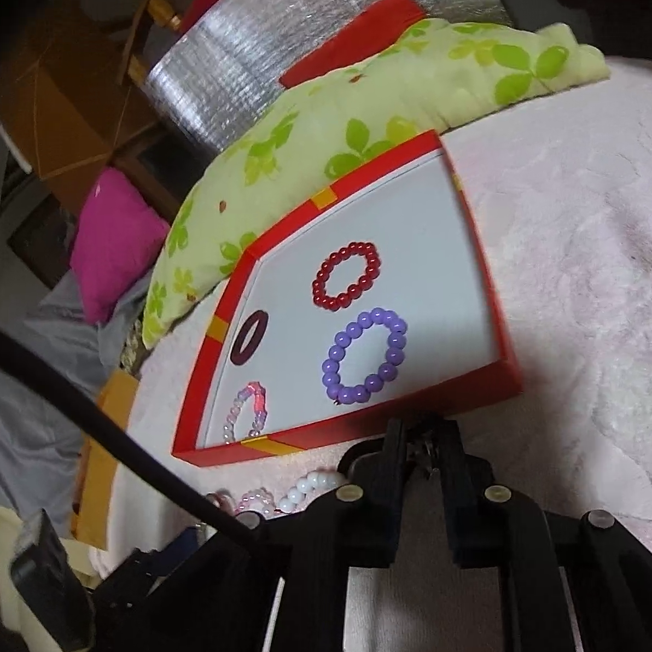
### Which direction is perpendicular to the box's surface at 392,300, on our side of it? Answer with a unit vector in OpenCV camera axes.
x=-0.65, y=-0.53, z=-0.55

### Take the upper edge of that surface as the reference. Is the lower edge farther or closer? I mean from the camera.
closer

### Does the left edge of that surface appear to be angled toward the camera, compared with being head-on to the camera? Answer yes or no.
no

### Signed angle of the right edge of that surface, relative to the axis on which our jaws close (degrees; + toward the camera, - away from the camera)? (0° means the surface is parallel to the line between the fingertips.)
28

